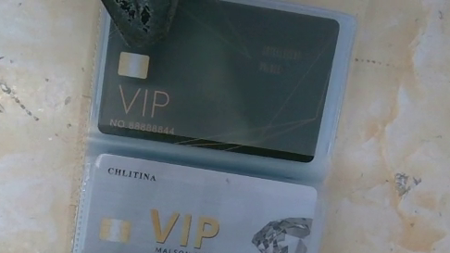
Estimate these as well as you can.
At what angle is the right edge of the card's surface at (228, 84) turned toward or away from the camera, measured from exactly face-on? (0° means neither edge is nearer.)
away by 15 degrees
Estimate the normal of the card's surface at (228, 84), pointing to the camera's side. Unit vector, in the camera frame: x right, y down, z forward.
(0.25, -0.06, -0.97)
